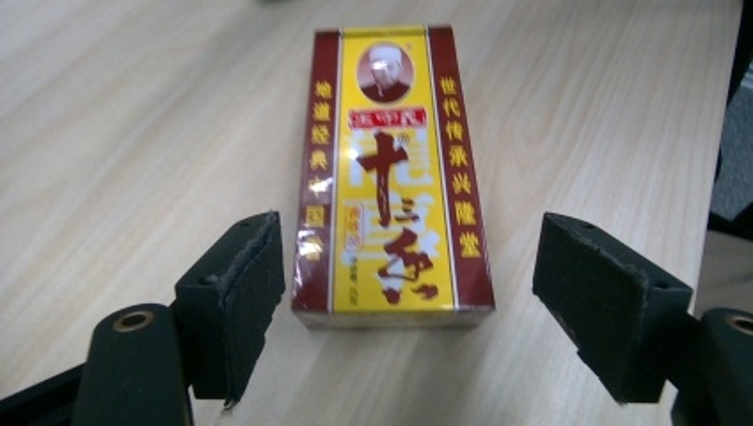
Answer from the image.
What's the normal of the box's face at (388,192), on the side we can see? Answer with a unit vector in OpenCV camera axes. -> [-0.04, -0.45, -0.89]
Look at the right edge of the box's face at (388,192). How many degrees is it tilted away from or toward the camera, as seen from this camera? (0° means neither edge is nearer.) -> Toward by 1°
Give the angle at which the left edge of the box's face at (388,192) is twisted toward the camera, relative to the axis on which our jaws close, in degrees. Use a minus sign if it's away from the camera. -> -3
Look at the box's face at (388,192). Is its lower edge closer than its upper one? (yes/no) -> Yes
